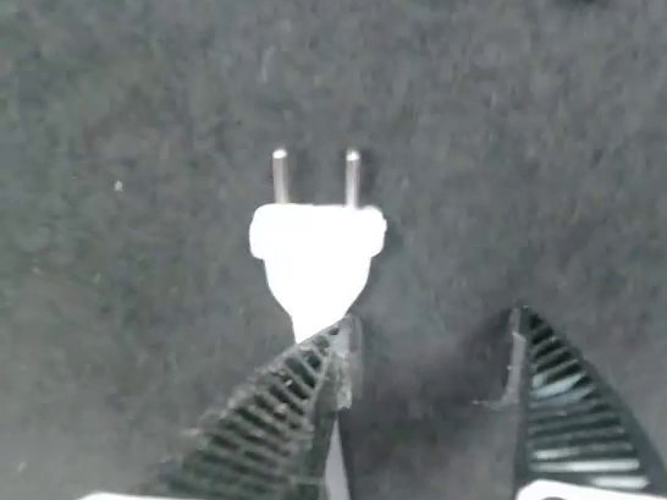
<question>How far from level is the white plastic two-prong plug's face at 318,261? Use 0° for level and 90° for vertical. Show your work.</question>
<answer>Normal (right, down, forward): [0.00, 0.35, -0.94]
Up: [0.00, 0.41, -0.91]
Result: 4°</answer>
